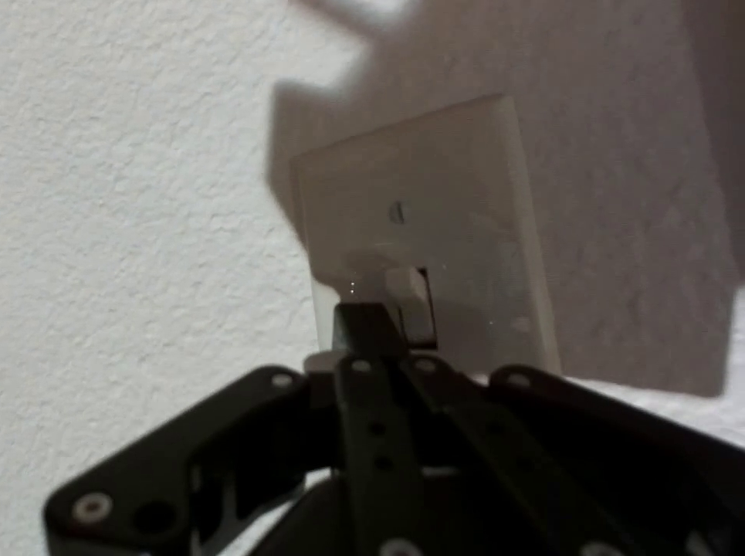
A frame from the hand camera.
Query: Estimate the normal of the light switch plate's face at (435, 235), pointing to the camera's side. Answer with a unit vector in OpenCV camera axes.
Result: [-0.36, -0.09, -0.93]
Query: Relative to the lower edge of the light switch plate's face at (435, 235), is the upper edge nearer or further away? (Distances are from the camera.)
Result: Further away.
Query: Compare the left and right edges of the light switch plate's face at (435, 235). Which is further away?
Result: Left.
